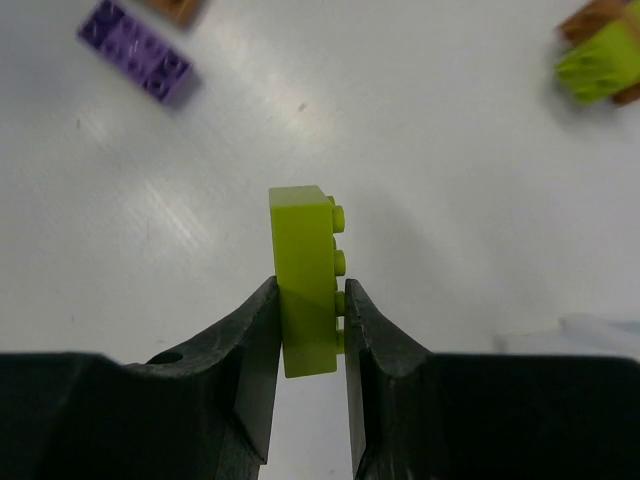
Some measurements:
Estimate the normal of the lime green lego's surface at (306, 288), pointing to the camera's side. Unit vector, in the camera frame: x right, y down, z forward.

x=0.07, y=0.26, z=-0.96

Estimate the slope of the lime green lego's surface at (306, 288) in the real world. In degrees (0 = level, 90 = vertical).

11°

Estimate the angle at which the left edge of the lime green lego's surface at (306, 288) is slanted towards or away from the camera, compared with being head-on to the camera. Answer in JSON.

{"direction": "towards", "degrees": 3}

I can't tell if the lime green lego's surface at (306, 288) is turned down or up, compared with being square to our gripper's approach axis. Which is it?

up

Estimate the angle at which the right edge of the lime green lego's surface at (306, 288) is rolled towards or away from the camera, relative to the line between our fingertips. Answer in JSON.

{"direction": "away", "degrees": 6}

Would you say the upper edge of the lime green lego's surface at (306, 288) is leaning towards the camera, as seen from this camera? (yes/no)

yes

